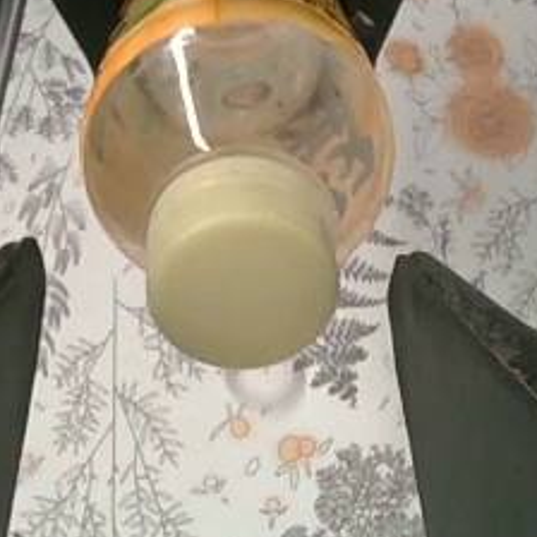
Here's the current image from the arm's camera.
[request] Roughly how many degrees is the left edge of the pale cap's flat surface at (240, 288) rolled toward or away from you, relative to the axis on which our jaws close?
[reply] Toward me by 3°.
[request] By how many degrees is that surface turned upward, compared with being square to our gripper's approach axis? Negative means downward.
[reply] 30
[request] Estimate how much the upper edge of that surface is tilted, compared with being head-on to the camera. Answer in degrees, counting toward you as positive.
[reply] 28
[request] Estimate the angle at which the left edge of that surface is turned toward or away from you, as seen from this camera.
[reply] Toward me by 4°.
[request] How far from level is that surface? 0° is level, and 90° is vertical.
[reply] 46°.
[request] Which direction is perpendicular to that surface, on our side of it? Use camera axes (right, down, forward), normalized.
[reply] [0.08, 0.45, -0.89]
